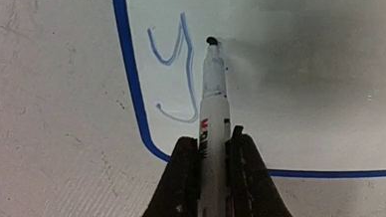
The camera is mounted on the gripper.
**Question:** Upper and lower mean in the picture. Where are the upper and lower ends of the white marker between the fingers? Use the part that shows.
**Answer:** (x=214, y=37) and (x=212, y=216)

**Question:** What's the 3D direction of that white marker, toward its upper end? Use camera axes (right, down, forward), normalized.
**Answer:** (0.06, -0.68, 0.73)

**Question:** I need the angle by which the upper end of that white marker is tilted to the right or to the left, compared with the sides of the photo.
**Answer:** 1 degree to the right

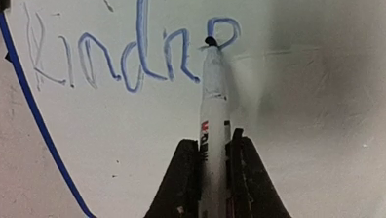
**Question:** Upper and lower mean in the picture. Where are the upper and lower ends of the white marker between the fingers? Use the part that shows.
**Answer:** (x=216, y=37) and (x=212, y=217)

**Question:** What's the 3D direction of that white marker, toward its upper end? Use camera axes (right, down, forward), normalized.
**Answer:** (0.07, -0.59, 0.81)

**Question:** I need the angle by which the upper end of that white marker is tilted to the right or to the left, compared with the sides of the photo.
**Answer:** 1 degree to the right

